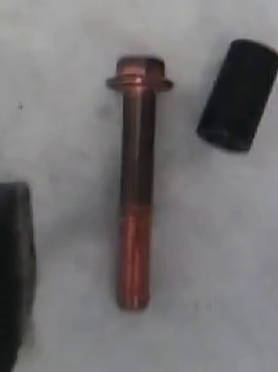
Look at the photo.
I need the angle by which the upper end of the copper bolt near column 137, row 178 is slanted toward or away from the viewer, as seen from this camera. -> Toward by 1 degree
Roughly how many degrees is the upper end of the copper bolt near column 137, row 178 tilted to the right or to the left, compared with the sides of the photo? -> Right by 2 degrees
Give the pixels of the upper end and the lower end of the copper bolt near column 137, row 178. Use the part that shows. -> column 141, row 57 and column 131, row 310
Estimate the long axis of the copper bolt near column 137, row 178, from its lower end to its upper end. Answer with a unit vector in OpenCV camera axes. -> [0.03, -1.00, -0.03]
